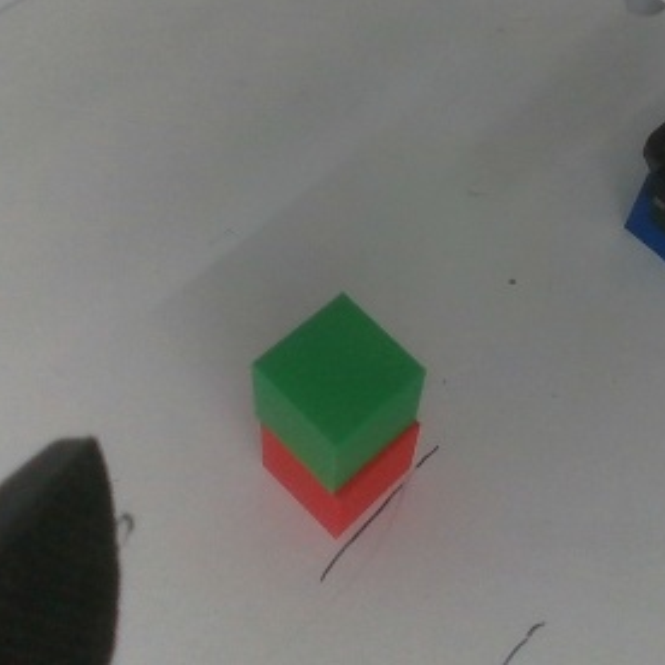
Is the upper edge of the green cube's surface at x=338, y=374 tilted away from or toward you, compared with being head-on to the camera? Away from me.
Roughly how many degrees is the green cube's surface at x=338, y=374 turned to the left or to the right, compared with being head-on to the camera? To the right by 1°.
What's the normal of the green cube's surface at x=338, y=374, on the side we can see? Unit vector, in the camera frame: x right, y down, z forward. x=0.01, y=-0.37, z=-0.93
